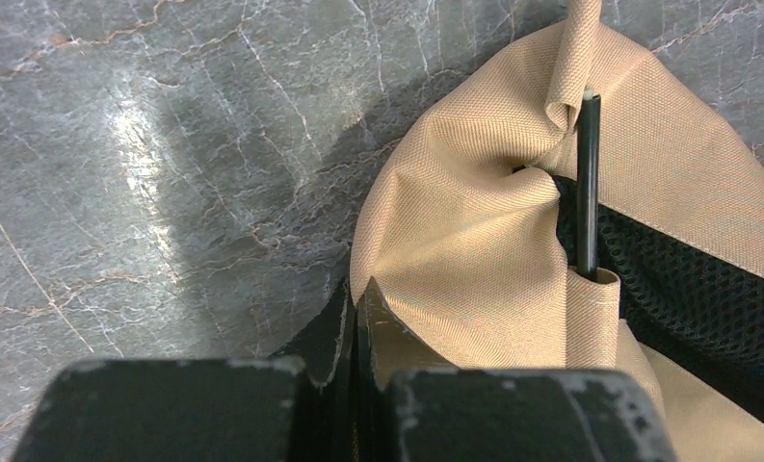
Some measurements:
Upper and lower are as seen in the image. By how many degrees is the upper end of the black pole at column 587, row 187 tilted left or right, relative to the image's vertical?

right by 1 degree

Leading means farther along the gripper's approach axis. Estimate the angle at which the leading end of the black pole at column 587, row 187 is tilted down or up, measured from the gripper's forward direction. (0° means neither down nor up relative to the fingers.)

up by 49 degrees

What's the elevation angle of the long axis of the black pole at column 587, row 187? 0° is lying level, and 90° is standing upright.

17 degrees

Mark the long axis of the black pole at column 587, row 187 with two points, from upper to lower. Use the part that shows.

column 589, row 89 and column 585, row 280

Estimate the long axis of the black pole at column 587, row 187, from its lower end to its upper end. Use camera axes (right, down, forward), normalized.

[-0.06, -0.99, -0.15]

